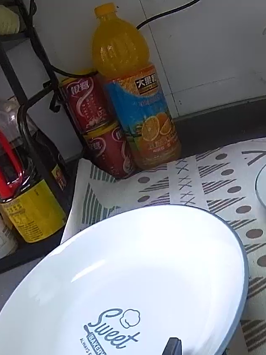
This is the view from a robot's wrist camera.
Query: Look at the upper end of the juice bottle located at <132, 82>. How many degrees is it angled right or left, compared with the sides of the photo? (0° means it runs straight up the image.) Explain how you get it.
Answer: Ends: upper <103, 4>; lower <163, 163>
Result: left by 21°
